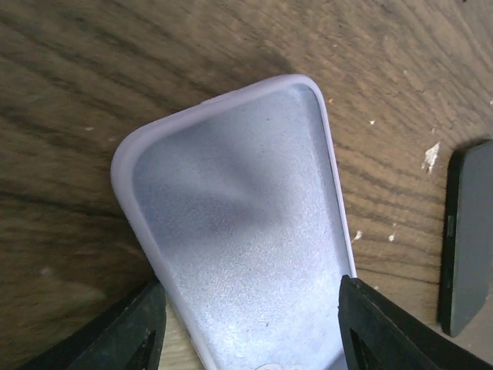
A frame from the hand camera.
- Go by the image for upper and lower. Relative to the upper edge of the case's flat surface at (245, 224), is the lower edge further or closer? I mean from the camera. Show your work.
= Normal (right, down, forward): x=0.54, y=0.17, z=-0.82
Result: further
